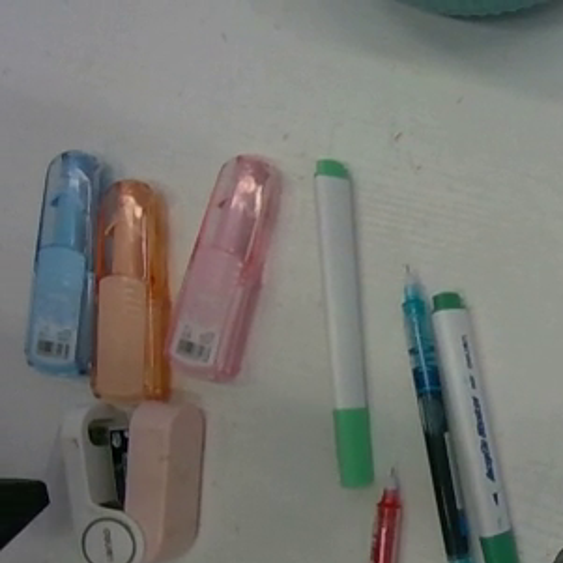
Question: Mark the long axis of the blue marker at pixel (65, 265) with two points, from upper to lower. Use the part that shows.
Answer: (72, 150) and (58, 375)

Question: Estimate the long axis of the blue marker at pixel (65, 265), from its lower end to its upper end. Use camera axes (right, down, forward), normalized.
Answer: x=0.12, y=-0.98, z=0.13

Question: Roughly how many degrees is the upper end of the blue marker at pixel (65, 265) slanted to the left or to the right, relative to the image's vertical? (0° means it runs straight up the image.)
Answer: 4° to the right.

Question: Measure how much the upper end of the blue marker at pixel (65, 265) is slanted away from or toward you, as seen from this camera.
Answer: 7° away from me.

